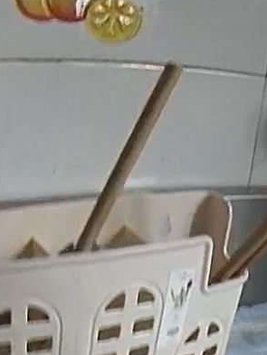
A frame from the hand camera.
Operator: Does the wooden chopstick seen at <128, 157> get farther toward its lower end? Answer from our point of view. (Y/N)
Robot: Y
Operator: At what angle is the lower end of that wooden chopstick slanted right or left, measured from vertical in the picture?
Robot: 27° left
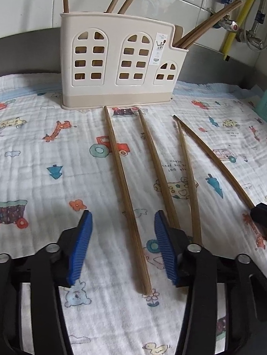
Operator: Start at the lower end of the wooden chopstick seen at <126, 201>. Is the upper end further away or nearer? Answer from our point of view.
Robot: further away
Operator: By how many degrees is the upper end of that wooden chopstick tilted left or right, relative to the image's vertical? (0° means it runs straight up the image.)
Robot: 13° left
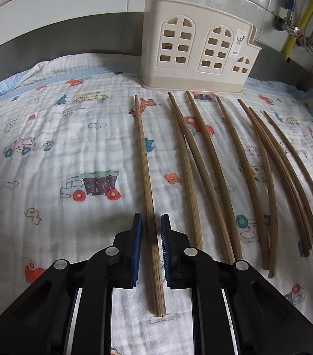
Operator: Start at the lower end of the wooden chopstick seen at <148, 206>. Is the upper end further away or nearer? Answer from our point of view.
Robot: further away
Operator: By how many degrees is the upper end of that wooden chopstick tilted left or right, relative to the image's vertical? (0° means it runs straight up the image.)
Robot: 7° left
